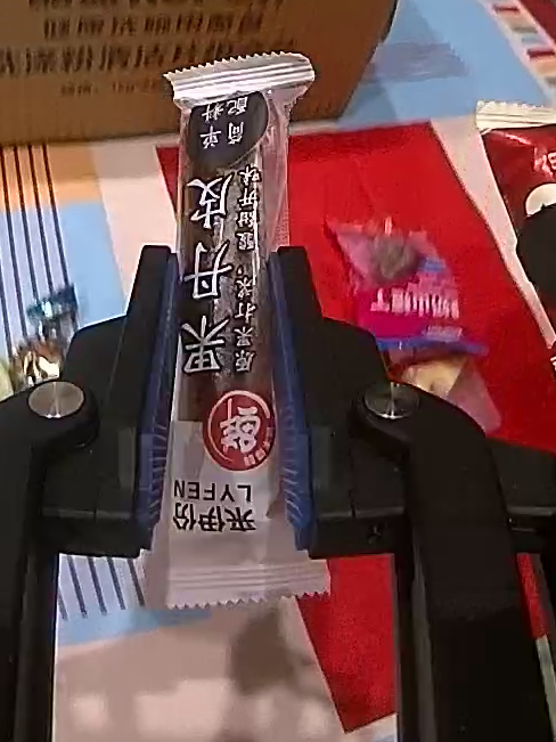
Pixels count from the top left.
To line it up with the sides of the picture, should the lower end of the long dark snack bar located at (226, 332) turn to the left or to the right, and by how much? Turn it 2° right
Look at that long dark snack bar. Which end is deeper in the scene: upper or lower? Upper
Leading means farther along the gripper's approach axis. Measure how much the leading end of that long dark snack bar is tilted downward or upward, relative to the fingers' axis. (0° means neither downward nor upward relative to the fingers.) 40° up
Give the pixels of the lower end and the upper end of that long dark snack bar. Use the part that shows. (215, 608) and (236, 52)
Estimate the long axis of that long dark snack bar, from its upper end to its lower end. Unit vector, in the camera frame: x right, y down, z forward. x=-0.01, y=0.98, z=-0.21
